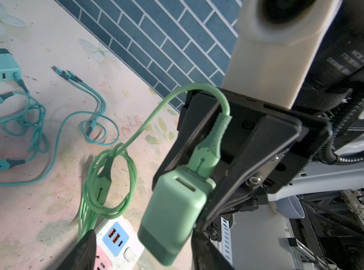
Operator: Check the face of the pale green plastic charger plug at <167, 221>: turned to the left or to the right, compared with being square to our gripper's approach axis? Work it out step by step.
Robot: Normal (right, down, forward): x=-0.29, y=0.01, z=-0.96
Fingers: x=-0.24, y=-0.38, z=0.89
Result: To the left.
